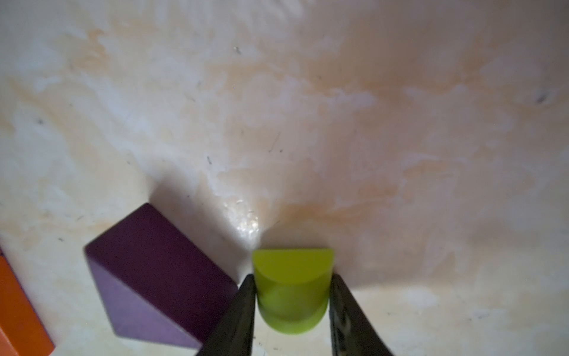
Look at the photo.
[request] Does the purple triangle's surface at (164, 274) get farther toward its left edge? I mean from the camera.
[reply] no
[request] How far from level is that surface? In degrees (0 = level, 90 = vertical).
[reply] 81 degrees
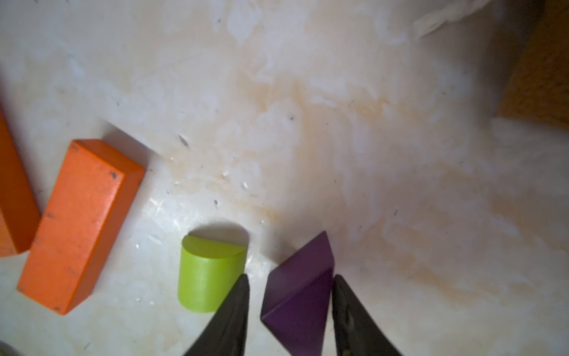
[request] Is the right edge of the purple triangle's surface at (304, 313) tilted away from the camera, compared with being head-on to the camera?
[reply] yes
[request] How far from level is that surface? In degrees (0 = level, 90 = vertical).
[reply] 9 degrees
